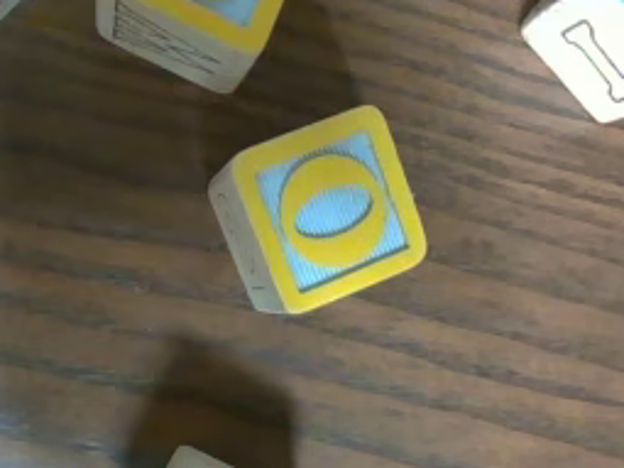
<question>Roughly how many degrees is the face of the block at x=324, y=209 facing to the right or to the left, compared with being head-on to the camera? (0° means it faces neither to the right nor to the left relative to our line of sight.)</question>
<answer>To the right by 16 degrees</answer>
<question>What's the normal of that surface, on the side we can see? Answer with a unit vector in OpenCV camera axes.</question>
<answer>x=0.26, y=-0.05, z=-0.96</answer>
